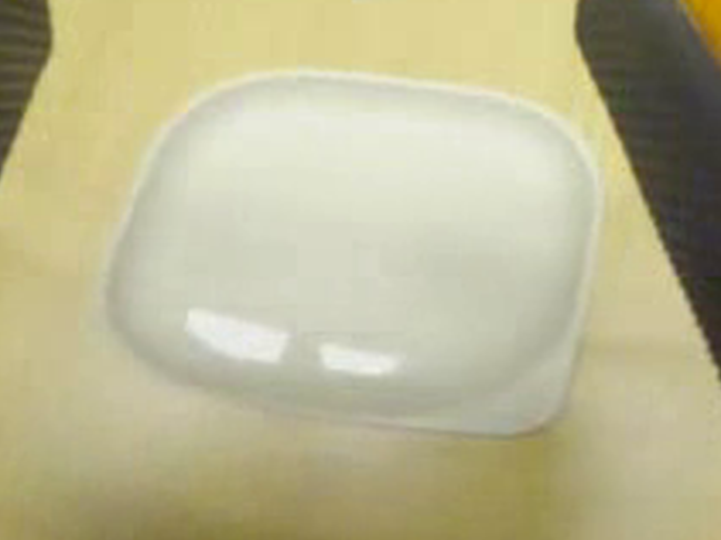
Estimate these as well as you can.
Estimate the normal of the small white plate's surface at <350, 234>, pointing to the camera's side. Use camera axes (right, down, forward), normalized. x=-0.12, y=-0.23, z=-0.96
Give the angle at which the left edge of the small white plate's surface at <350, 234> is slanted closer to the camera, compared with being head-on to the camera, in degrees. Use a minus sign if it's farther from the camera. -8
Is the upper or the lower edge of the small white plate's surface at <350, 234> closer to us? Lower.
